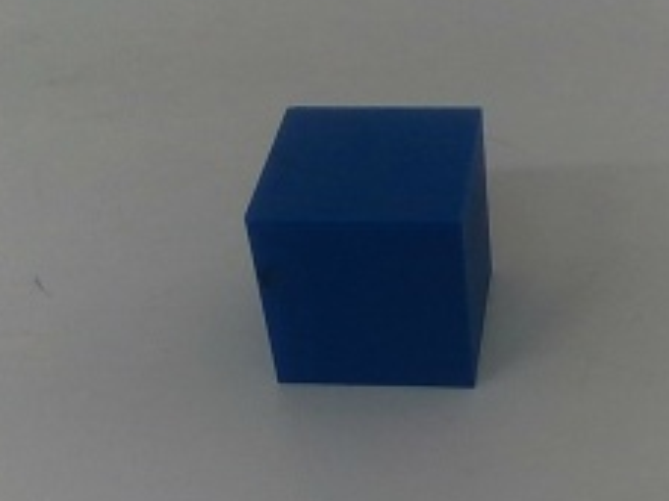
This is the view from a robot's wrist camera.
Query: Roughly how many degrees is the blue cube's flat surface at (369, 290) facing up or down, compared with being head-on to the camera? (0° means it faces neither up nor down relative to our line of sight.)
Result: 37° down.
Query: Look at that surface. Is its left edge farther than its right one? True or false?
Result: True.
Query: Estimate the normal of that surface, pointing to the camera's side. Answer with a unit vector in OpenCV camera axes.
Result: x=-0.15, y=0.58, z=-0.80
